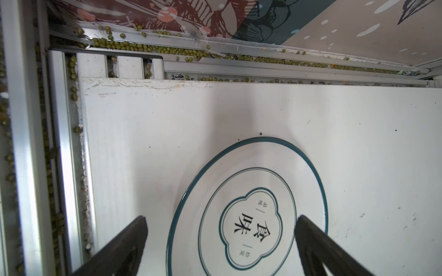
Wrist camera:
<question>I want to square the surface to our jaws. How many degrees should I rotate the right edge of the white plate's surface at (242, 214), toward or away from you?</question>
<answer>Turn it toward me by 20 degrees</answer>
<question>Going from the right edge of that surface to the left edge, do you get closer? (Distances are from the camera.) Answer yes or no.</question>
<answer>Yes</answer>
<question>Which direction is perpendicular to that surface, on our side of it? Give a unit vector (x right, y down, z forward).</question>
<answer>x=0.36, y=0.02, z=-0.93</answer>
